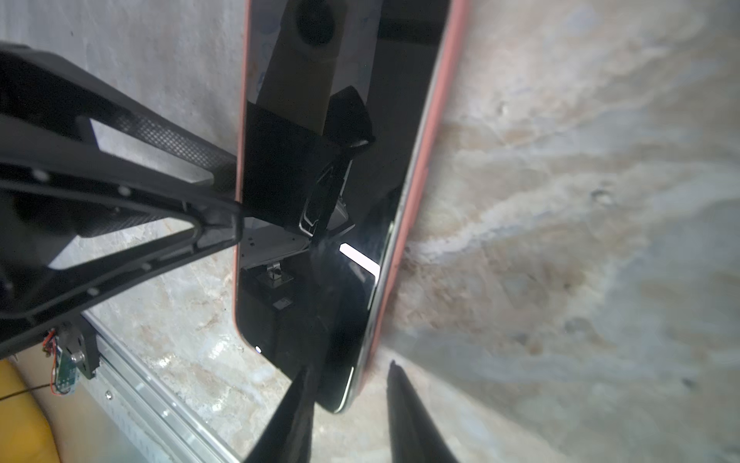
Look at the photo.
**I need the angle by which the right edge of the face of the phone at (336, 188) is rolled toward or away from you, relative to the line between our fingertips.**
28° toward

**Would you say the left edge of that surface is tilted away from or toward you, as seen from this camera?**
away

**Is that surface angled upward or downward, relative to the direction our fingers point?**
up

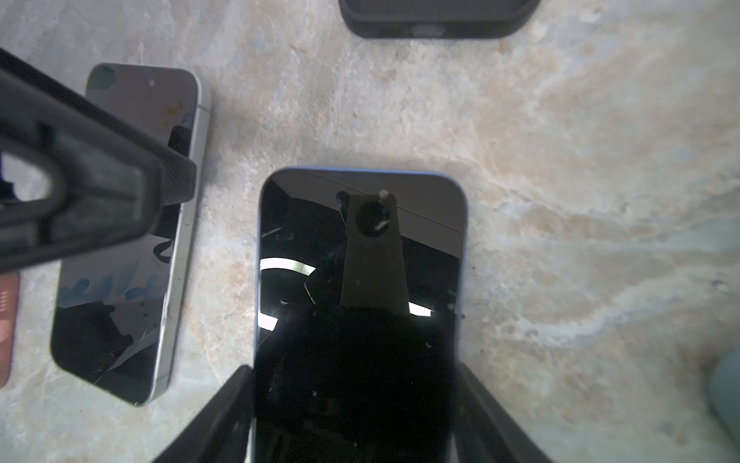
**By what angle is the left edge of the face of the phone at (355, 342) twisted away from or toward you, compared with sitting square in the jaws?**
7° away

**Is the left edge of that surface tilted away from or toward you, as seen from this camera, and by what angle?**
5° away

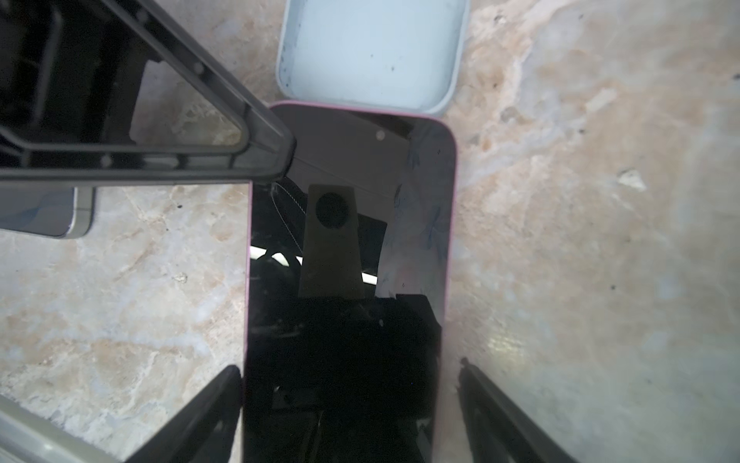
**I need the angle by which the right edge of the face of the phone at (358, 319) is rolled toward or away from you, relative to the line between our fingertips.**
2° away

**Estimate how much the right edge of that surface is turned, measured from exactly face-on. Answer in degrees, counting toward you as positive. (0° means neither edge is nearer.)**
-4

